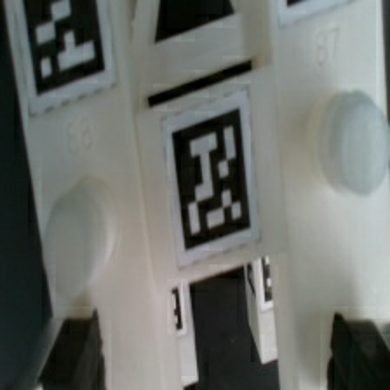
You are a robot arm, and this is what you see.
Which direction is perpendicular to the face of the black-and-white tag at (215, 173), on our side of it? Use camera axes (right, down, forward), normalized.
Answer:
(0.00, 0.23, -0.97)
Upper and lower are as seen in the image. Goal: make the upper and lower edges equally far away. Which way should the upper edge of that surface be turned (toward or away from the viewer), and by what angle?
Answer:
Turn it away from the viewer by 11°.
